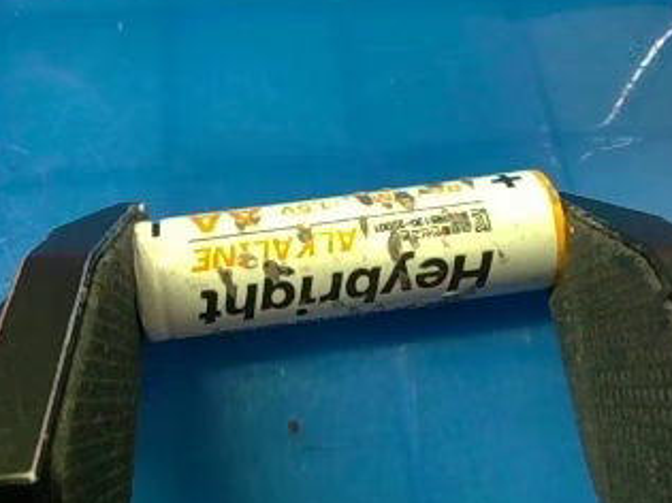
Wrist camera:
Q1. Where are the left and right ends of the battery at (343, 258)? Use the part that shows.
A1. (136, 292) and (564, 220)

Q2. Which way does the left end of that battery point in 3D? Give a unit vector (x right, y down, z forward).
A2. [-0.97, 0.17, -0.17]

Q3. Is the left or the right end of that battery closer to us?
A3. The left end.

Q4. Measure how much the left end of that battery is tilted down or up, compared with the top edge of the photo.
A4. 10 degrees down.

